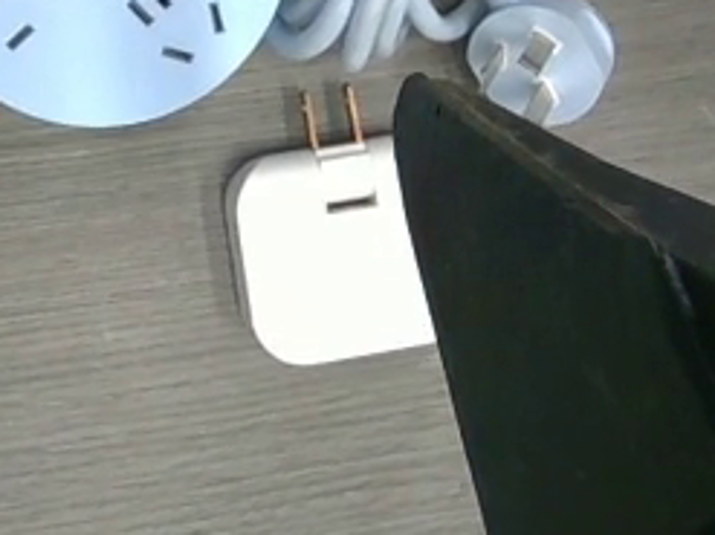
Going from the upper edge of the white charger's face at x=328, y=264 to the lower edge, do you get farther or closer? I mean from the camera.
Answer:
Farther
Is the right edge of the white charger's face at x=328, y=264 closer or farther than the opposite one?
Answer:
Farther
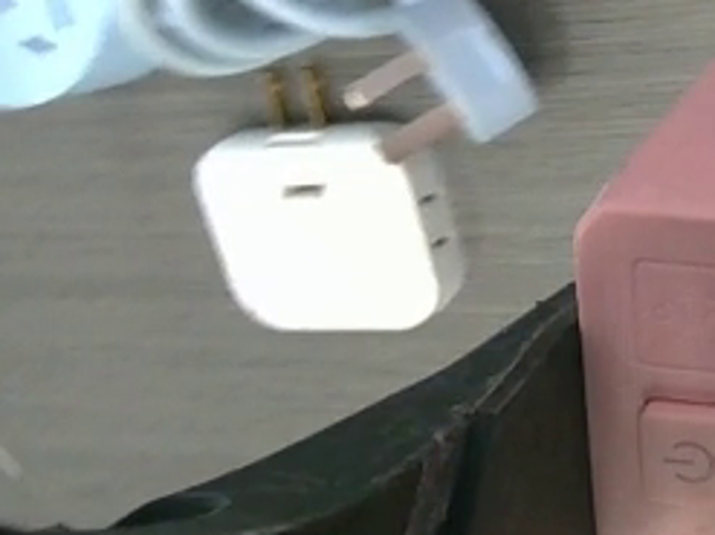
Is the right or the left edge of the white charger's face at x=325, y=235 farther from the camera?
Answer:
The left edge
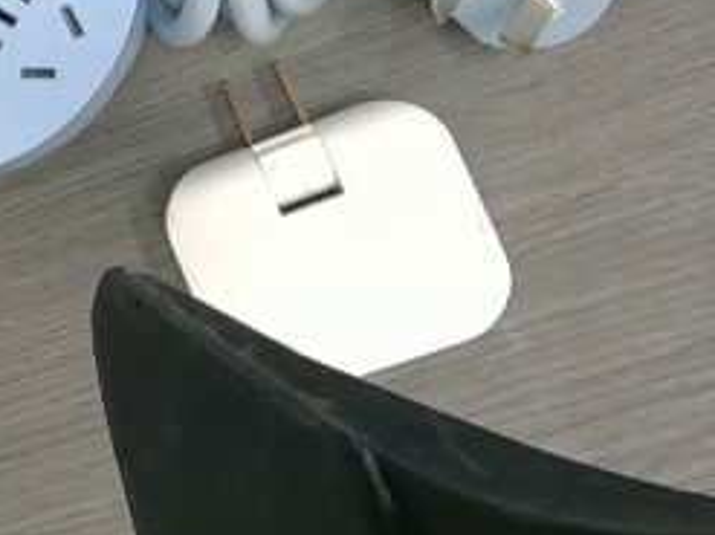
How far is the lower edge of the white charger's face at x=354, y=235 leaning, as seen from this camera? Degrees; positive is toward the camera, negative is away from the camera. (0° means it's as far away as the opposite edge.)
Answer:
-1
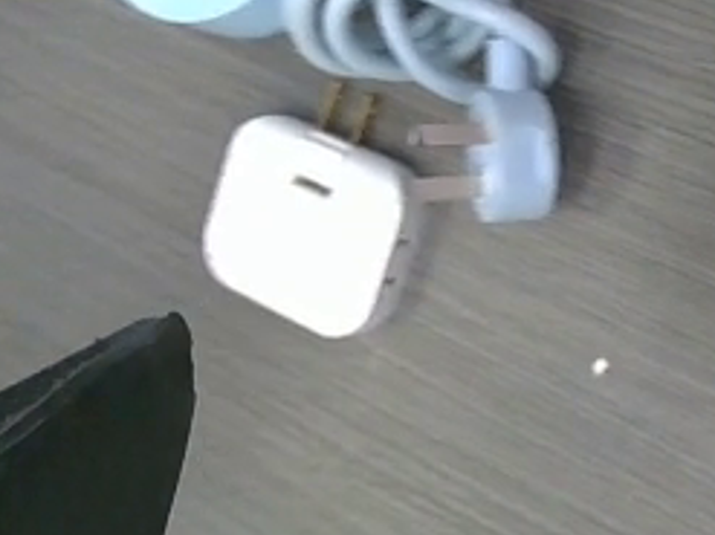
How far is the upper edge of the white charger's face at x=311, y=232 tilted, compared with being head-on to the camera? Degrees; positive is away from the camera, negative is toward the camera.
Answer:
-2
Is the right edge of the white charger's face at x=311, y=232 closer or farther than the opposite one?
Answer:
Closer
